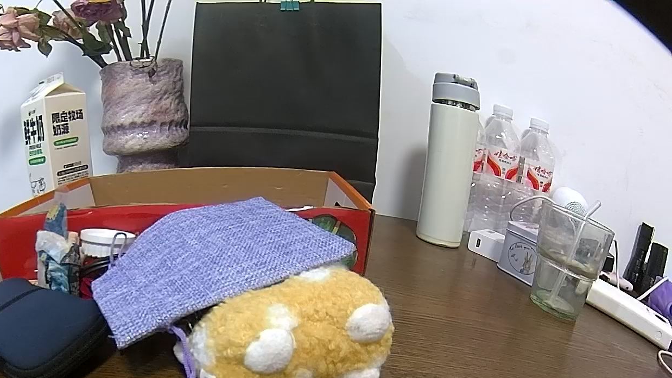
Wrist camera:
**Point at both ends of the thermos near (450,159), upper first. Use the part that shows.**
(458,74) and (436,245)

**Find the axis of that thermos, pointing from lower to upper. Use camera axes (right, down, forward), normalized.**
x=0.11, y=-0.99, z=-0.12

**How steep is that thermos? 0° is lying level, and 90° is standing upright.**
88°

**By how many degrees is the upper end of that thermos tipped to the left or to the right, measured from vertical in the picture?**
7° right

